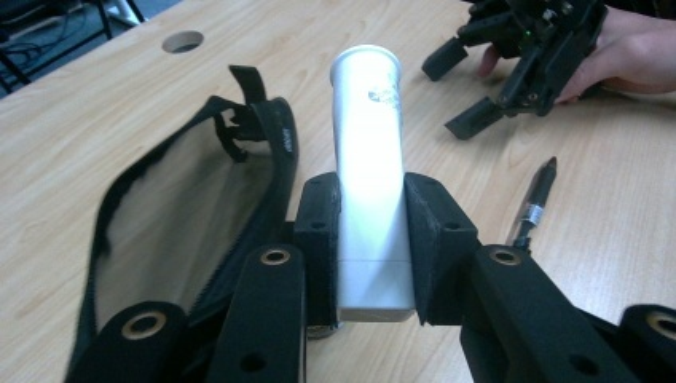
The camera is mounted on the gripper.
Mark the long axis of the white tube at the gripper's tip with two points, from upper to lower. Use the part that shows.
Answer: (x=362, y=45) and (x=379, y=321)
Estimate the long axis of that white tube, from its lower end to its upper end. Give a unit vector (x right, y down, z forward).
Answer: [-0.01, -0.88, 0.47]
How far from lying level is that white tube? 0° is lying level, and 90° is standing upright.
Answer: 9 degrees
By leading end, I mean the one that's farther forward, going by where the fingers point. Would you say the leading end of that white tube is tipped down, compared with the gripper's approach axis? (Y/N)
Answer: N
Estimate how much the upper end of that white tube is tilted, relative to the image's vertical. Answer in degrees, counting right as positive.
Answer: -3
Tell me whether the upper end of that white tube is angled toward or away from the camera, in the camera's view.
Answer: away
